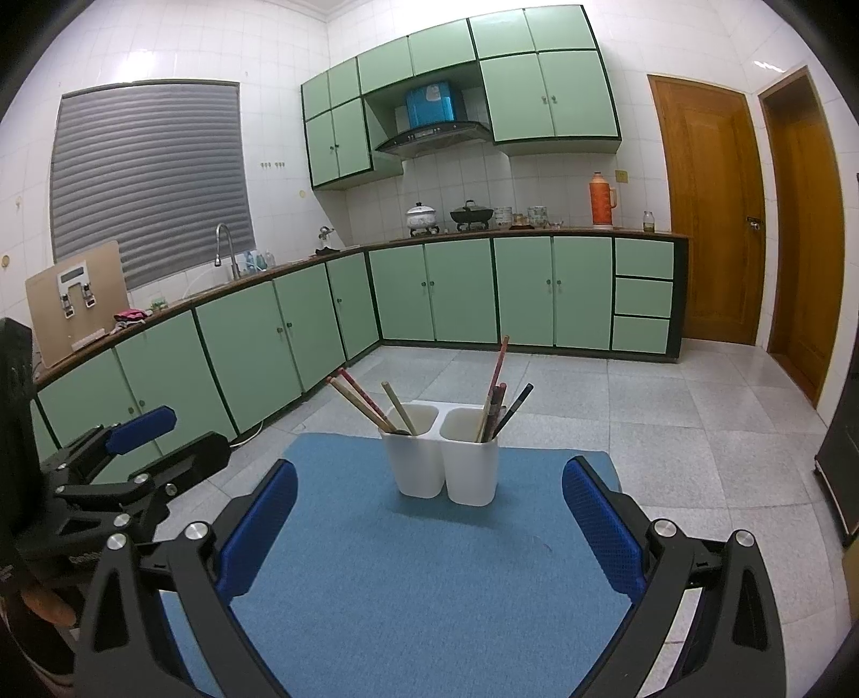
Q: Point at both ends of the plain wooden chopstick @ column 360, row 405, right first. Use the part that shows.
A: column 392, row 433 and column 328, row 376
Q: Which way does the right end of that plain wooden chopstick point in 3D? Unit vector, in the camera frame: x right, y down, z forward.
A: (0.50, 0.65, 0.57)
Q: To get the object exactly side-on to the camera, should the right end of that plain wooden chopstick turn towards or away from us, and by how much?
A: Turn it towards us by 34°.
